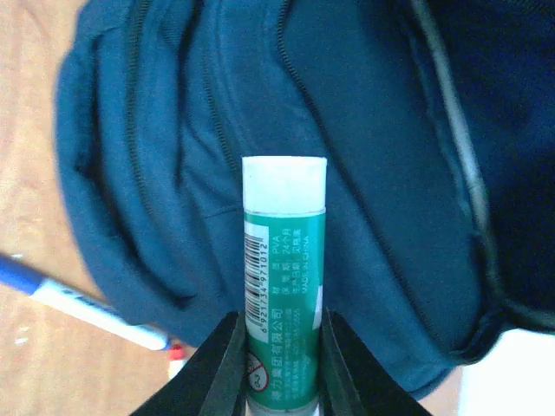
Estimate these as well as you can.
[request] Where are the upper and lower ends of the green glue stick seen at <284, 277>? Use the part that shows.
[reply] <283, 157> and <285, 415>
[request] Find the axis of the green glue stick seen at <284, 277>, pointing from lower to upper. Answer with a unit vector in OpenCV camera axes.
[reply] x=-0.01, y=-0.99, z=-0.15
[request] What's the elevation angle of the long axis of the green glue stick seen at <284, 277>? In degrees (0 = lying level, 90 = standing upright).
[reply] 1 deg.
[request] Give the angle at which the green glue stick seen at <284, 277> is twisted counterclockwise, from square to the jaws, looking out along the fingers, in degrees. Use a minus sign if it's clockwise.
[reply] 1
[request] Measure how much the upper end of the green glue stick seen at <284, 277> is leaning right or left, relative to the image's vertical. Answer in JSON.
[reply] {"direction": "none", "degrees": 0}
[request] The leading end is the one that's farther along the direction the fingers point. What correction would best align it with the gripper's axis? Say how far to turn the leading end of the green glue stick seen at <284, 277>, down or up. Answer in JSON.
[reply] {"turn": "down", "degrees": 73}
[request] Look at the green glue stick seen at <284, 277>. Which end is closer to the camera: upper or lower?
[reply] The upper end.
